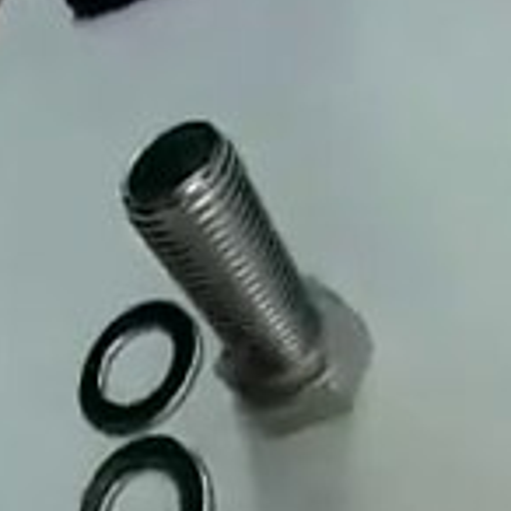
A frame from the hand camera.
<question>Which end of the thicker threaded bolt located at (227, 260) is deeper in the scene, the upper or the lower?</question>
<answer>lower</answer>
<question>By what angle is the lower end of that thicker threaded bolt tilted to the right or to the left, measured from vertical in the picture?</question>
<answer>right by 29 deg</answer>
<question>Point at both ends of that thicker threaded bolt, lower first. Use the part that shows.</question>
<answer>(299, 383) and (160, 135)</answer>
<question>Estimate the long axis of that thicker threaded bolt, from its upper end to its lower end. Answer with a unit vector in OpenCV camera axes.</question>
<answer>[0.34, 0.64, 0.69]</answer>
